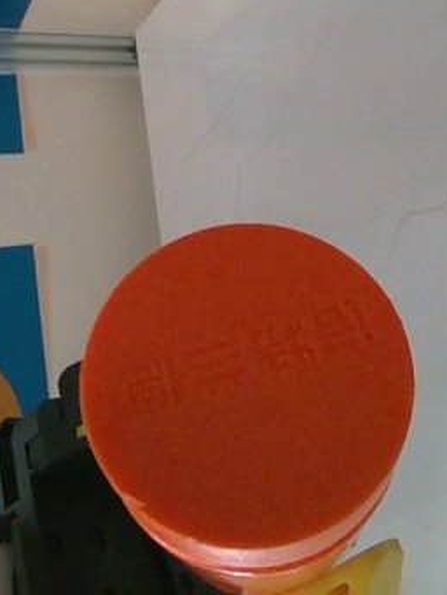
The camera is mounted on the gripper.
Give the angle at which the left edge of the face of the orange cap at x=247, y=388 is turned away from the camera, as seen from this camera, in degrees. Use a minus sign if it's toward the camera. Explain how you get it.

Normal (right, down, forward): [-0.13, -0.42, -0.90]
Result: 6

